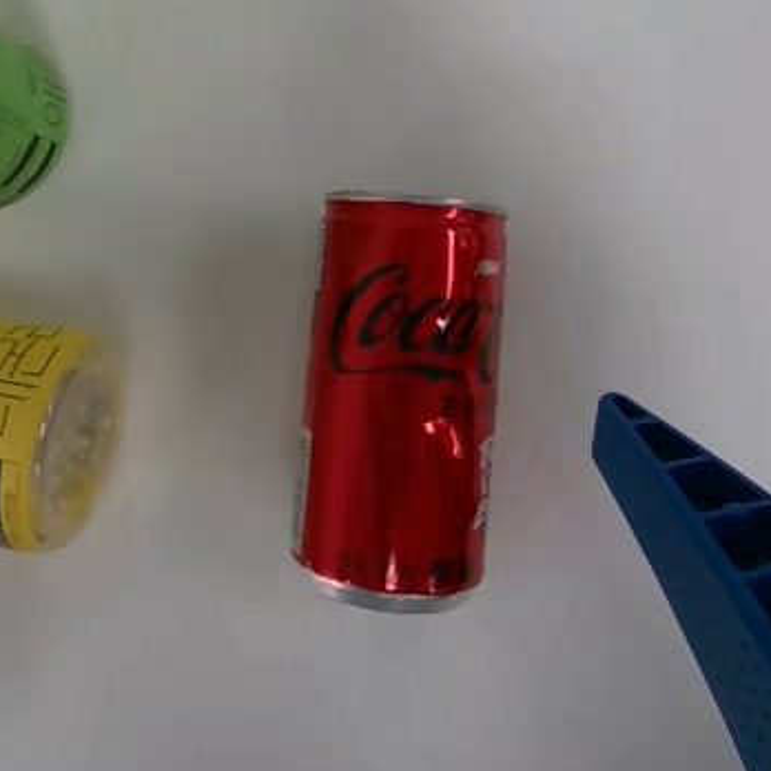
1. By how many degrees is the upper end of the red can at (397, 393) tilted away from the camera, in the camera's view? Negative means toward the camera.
-7
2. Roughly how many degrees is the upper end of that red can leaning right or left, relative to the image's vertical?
3° right.
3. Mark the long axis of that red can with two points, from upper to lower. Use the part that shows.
(406, 196) and (387, 609)
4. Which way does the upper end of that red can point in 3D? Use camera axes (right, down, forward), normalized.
(0.06, -0.99, -0.10)
